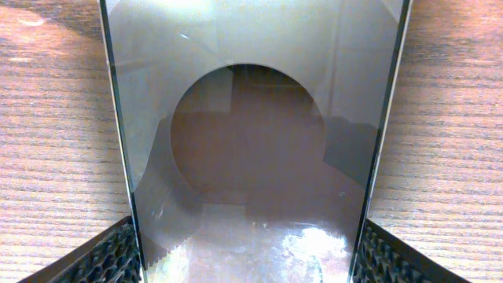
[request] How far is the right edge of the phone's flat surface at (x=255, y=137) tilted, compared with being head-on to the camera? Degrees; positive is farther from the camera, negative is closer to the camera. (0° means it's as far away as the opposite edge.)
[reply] 0
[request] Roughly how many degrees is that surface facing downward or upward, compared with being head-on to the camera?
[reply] Down by 17 degrees
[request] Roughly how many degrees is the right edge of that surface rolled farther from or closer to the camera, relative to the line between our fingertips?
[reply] 0 degrees
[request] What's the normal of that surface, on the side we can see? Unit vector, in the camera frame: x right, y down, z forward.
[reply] (-0.01, 0.31, -0.95)
